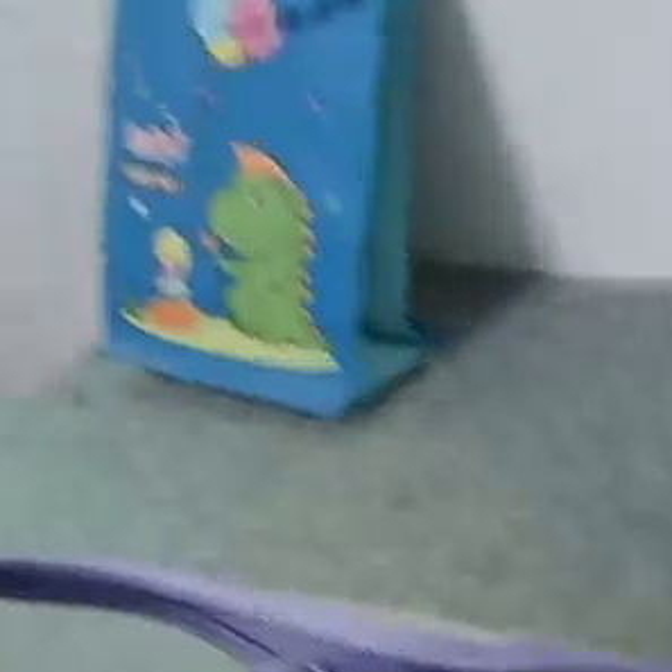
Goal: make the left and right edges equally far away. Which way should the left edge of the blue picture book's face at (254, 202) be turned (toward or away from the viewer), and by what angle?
turn it 47 degrees toward the viewer
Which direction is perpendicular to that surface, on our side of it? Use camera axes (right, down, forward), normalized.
x=-0.68, y=0.06, z=-0.73
